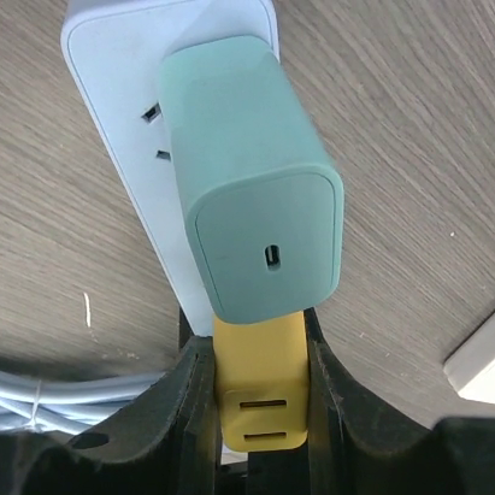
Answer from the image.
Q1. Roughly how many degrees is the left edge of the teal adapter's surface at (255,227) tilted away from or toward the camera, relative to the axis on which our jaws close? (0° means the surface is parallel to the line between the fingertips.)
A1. 9° toward the camera

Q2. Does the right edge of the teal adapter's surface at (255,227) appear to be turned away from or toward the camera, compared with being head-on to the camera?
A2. away from the camera

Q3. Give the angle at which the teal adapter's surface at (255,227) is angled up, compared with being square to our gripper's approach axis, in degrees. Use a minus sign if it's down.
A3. 6

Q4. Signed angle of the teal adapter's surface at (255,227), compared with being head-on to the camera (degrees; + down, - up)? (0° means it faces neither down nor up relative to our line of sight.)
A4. 36

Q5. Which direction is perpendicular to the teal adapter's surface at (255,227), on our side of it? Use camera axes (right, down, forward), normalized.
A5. (0.13, 0.62, -0.77)

